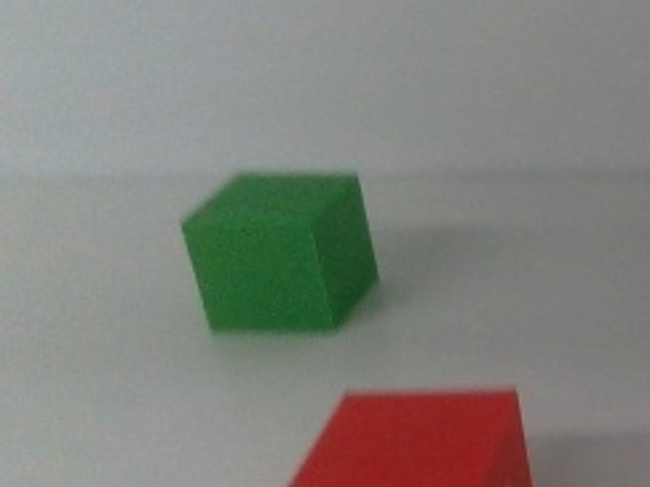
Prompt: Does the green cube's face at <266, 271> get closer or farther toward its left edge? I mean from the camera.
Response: Farther.

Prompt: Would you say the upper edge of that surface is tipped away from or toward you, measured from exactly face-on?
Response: Toward me.

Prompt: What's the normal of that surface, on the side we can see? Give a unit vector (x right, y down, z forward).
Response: x=-0.31, y=0.41, z=-0.86

